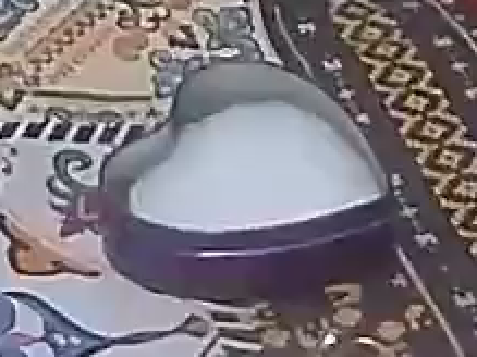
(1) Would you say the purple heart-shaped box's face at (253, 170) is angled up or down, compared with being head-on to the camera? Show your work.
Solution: Normal (right, down, forward): [-0.07, -0.73, -0.67]
Result: up
